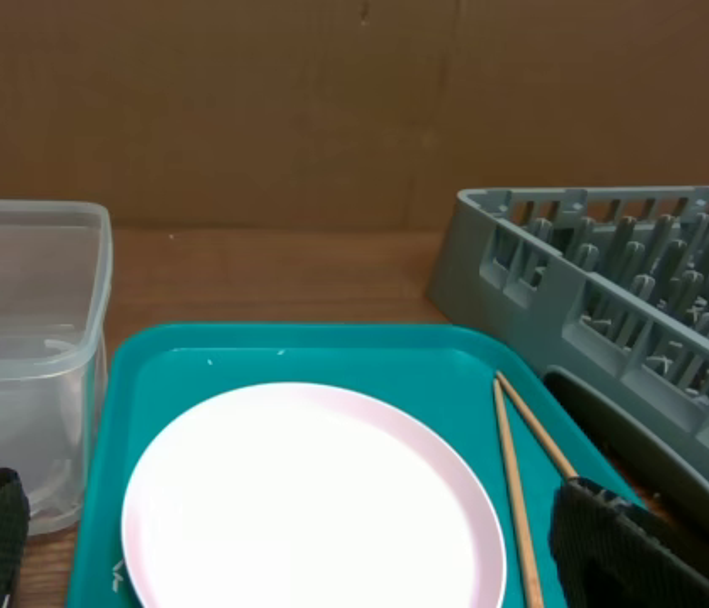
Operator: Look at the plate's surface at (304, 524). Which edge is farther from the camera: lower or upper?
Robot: Upper
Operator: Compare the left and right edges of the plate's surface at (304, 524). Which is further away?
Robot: Right
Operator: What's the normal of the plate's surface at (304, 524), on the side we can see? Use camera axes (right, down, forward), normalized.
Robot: x=0.17, y=-0.85, z=-0.50
